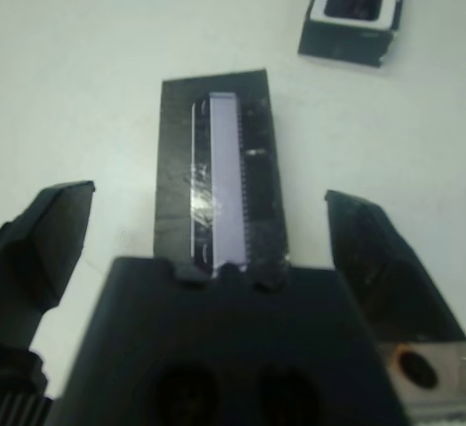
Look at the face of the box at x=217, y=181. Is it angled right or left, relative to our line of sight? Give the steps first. Normal (right, down, forward): x=-0.07, y=-0.36, z=-0.93
Result: Left
